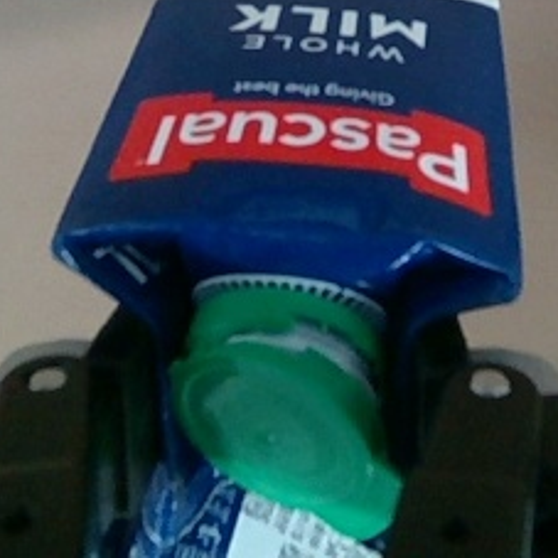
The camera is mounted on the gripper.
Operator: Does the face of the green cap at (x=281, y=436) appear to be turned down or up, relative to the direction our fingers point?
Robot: Down
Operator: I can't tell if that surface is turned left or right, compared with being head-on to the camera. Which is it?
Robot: Left
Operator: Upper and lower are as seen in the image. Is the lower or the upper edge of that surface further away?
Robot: The lower edge
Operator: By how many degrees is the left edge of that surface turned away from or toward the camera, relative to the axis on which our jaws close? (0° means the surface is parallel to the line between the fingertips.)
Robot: 15° away from the camera
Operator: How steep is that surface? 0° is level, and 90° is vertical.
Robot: 15°
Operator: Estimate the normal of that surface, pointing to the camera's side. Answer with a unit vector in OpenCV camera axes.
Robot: [-0.32, 0.64, -0.70]
